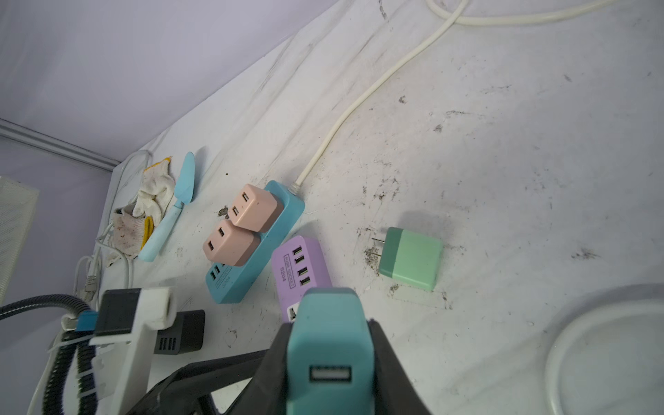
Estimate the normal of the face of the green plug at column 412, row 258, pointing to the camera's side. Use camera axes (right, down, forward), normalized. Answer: (-0.44, -0.24, -0.87)
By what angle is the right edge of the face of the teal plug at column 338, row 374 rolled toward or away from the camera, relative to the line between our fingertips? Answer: 1° toward the camera
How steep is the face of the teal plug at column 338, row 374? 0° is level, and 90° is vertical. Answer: 35°
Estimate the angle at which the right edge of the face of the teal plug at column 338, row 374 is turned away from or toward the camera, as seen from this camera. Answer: 2° away from the camera
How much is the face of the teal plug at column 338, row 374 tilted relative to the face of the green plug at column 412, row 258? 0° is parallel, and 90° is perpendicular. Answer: 32°
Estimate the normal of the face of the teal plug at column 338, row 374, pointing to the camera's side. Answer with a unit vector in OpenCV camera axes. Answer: (0.01, 0.05, -1.00)
